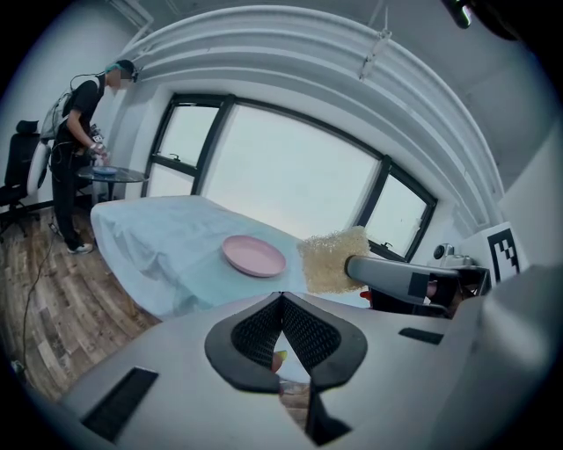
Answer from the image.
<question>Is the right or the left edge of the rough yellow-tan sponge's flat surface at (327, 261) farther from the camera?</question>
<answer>the left edge</answer>
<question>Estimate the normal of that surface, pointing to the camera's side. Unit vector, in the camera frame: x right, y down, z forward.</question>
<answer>[-0.49, -0.15, -0.86]</answer>
